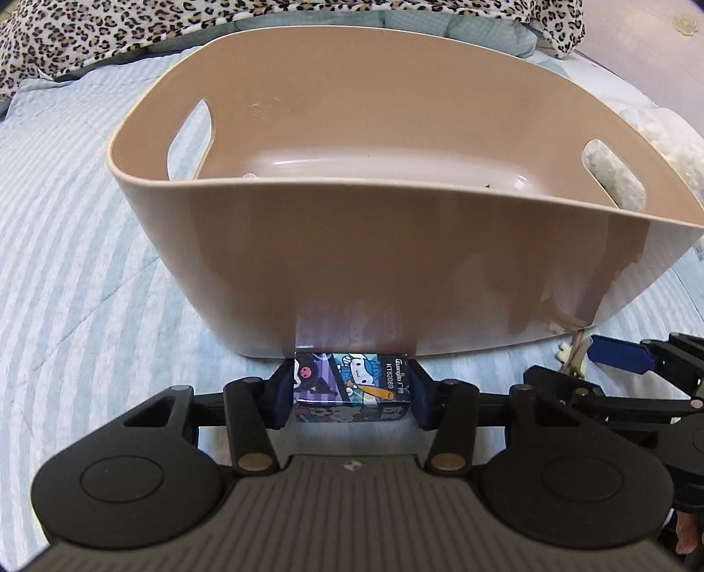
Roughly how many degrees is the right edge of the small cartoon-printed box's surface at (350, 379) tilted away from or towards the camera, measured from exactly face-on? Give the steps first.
Normal (right, down, forward): x=0.07, y=-0.62, z=-0.78
Result: 4 degrees away
